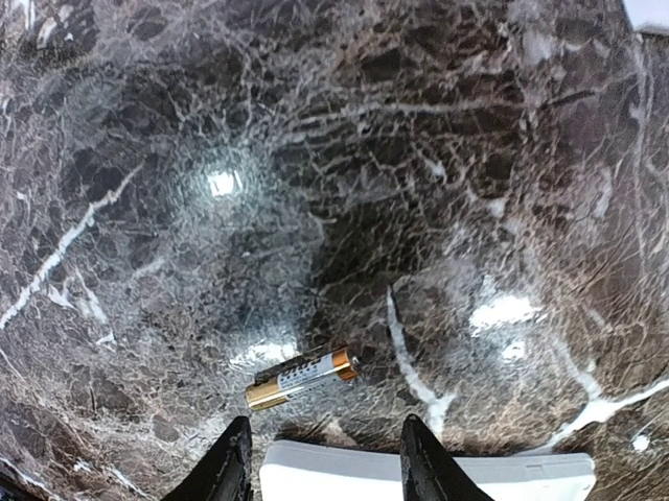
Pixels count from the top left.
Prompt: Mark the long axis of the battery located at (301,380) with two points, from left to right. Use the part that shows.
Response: (245,399) and (356,359)

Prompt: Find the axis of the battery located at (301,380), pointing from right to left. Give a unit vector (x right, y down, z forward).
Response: (-0.86, 0.45, 0.25)

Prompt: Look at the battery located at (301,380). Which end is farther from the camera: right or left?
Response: Left.

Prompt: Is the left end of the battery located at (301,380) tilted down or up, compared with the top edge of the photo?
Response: Down.

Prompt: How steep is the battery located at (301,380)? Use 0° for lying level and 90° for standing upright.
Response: 0°.

